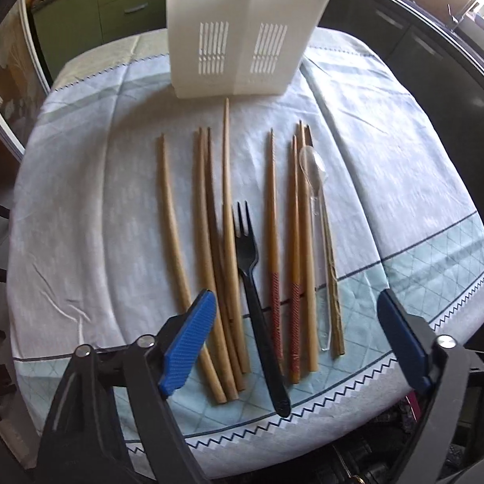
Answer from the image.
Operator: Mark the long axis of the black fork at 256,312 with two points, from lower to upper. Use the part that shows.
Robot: 283,417 and 237,203
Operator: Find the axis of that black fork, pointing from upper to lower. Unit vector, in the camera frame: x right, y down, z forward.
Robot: x=0.15, y=0.92, z=-0.37
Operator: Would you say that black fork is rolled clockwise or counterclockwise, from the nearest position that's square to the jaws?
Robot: CCW
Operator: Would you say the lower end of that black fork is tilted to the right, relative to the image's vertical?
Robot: yes
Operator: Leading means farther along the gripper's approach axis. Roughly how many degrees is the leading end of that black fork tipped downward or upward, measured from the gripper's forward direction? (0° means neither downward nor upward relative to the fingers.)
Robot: 52° up
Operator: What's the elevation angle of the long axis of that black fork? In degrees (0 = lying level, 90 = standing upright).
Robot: 6°
